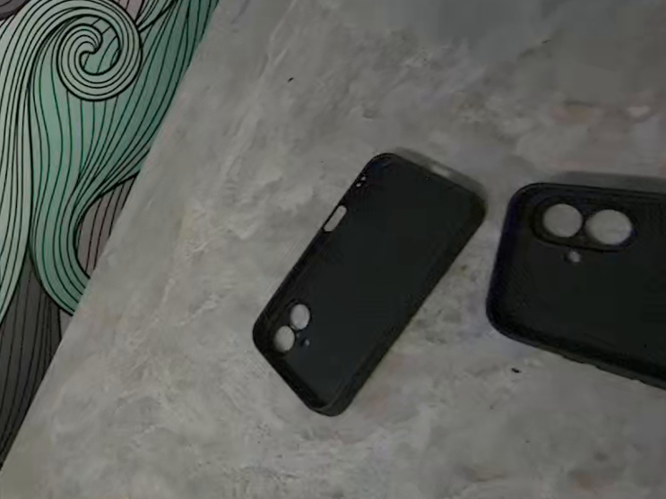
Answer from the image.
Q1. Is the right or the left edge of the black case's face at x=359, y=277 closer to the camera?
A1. Right.

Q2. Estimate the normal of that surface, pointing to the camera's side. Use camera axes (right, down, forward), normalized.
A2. [-0.67, -0.34, -0.66]

